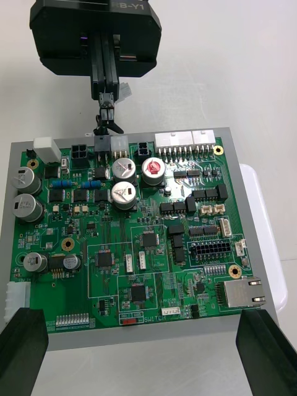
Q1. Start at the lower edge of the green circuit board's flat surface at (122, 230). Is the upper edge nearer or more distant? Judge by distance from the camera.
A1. more distant

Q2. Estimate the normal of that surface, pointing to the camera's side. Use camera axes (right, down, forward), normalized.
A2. x=0.03, y=-0.33, z=-0.94

